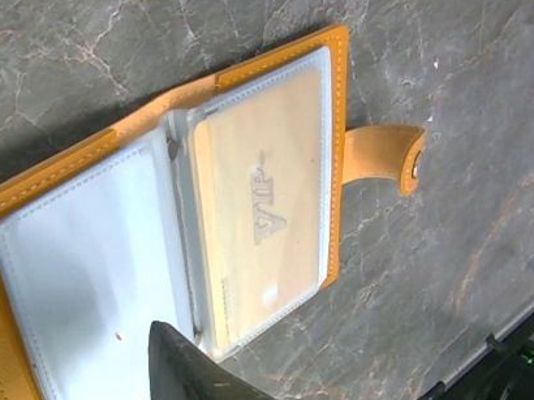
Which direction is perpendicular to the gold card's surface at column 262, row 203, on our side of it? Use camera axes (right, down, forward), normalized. [0.77, 0.26, -0.58]
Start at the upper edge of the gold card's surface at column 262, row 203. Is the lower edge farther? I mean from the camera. Yes
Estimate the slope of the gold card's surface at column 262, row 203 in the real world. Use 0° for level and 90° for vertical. 2°
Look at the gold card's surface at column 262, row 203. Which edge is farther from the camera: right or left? Right
